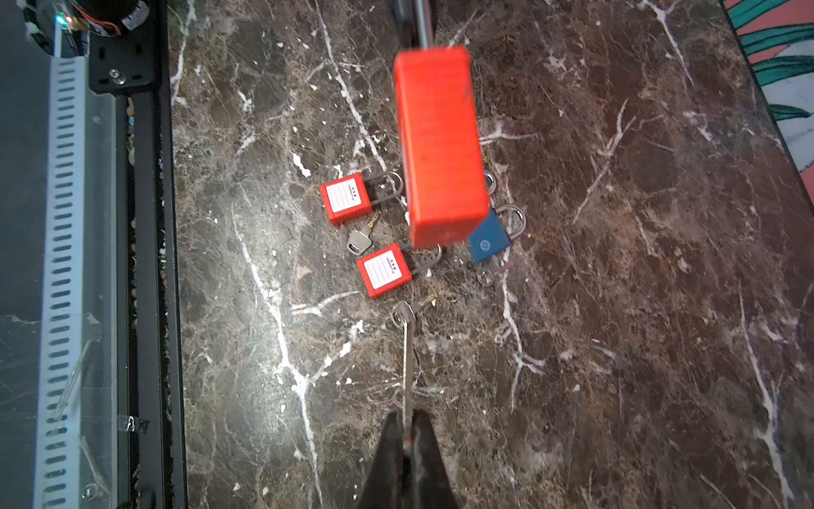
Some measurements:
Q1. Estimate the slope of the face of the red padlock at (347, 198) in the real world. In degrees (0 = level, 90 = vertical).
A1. 1 deg

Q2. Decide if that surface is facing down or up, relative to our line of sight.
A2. Up

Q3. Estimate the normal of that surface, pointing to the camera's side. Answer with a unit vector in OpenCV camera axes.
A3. [0.06, -0.19, -0.98]

